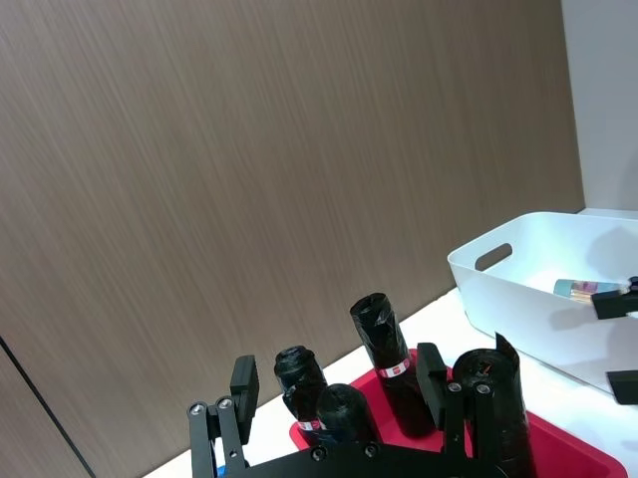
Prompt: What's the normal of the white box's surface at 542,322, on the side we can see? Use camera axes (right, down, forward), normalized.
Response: [-0.81, 0.51, -0.28]

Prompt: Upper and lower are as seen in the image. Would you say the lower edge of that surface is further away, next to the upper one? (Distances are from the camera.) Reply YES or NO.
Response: YES

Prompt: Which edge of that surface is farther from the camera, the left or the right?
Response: the left edge

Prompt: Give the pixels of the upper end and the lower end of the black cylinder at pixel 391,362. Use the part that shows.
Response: 366,296 and 420,436

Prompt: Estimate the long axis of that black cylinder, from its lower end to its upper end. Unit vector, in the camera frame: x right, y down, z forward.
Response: [-0.37, -0.91, -0.17]

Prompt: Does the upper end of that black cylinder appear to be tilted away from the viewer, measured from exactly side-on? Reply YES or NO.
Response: NO

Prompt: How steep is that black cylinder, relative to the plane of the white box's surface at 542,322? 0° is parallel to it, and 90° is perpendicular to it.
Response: 7°

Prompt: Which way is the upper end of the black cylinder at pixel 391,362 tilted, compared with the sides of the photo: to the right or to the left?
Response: to the left

